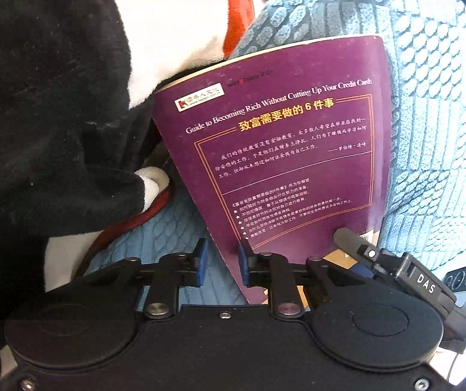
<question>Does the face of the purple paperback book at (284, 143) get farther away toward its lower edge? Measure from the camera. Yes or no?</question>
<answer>Yes</answer>
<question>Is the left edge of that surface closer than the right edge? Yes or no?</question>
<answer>Yes</answer>
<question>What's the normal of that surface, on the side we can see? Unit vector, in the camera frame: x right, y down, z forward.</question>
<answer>x=0.14, y=0.51, z=-0.85</answer>
